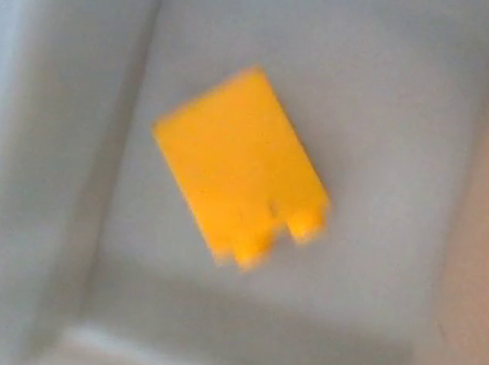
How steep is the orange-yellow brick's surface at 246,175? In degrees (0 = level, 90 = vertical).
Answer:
3°
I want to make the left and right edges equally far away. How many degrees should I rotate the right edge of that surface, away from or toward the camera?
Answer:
Turn it away from the camera by 4°
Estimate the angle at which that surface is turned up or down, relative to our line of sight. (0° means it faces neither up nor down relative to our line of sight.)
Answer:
0°
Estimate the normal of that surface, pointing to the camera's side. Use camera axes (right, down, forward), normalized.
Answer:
[-0.06, 0.02, -1.00]
